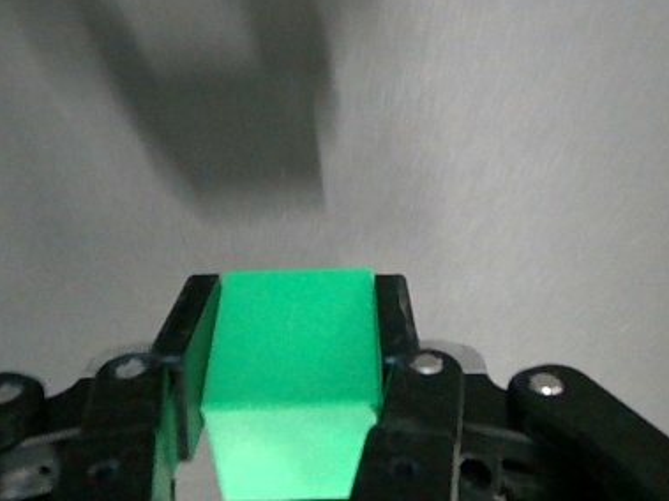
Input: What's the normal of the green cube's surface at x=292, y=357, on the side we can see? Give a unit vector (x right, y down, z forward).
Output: x=-0.04, y=-0.70, z=-0.71
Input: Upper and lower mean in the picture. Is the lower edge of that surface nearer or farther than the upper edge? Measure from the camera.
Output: nearer
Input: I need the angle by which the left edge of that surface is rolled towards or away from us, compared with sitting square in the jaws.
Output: 1° away
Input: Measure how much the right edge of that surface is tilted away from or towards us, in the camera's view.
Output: 6° towards
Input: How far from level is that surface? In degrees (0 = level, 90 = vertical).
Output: 90°
